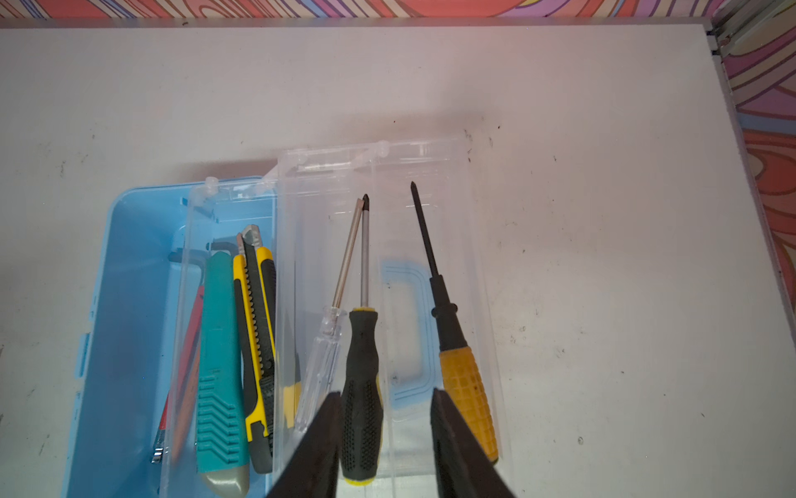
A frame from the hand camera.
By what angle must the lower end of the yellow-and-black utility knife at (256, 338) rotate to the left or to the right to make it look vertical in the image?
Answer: Turn it 2° left
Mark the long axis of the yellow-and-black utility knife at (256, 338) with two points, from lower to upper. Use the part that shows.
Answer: (262, 474) and (251, 225)
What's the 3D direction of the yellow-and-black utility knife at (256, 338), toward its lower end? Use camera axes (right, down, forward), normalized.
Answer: (0.20, 0.93, -0.29)
